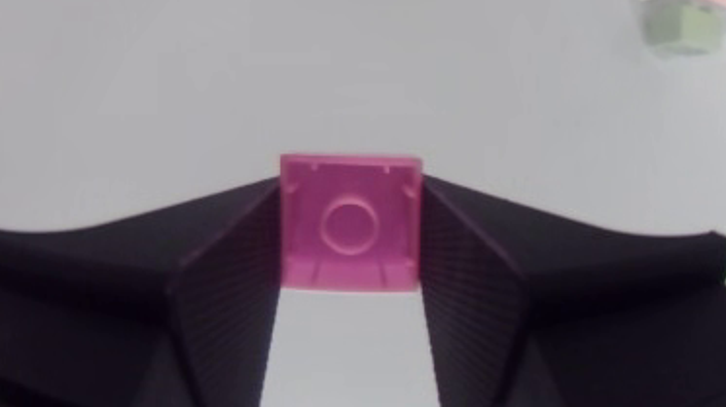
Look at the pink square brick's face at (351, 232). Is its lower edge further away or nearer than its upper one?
further away

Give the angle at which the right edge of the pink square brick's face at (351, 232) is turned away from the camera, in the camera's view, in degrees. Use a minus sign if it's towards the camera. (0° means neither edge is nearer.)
-4

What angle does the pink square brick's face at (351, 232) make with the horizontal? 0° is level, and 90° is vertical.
6 deg

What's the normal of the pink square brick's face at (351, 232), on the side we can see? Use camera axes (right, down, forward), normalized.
(-0.04, 0.20, -0.98)

